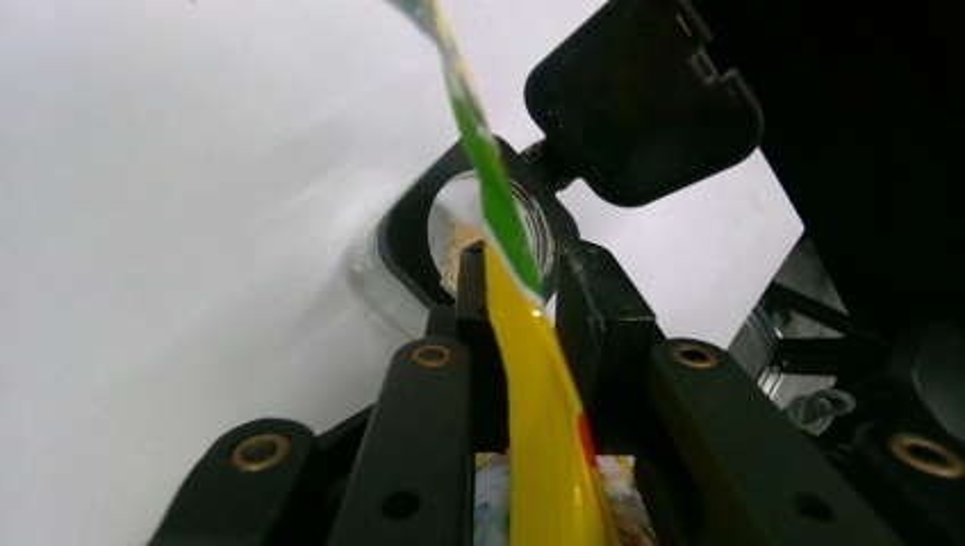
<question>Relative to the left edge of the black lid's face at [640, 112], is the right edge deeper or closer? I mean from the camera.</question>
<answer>closer</answer>
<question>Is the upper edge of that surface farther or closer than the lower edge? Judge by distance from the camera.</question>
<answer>closer</answer>
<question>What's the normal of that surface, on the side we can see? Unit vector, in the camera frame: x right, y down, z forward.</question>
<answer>(-0.51, 0.65, -0.56)</answer>
